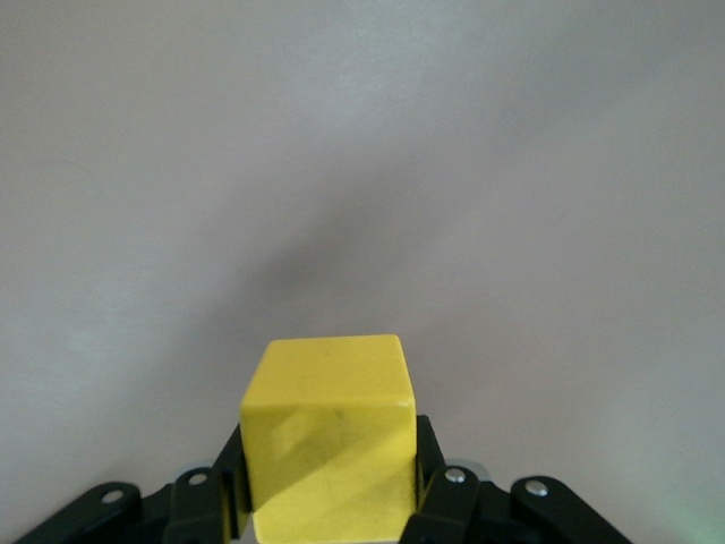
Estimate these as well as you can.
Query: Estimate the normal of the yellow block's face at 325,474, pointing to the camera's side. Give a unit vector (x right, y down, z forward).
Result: (-0.01, 0.21, -0.98)
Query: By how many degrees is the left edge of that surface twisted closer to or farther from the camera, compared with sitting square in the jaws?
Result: farther from the camera by 1°
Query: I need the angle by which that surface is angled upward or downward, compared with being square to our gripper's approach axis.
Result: downward by 6°
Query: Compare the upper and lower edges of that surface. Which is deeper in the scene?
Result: the lower edge
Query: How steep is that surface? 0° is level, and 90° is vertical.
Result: 6°
